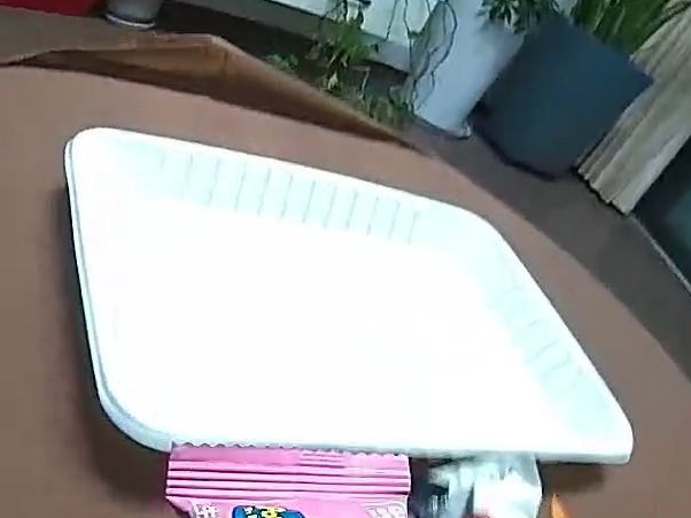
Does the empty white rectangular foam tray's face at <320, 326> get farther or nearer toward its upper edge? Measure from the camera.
Farther.
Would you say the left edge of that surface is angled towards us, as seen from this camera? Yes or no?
Yes.
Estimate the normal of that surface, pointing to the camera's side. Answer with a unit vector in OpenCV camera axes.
(0.45, -0.75, -0.48)
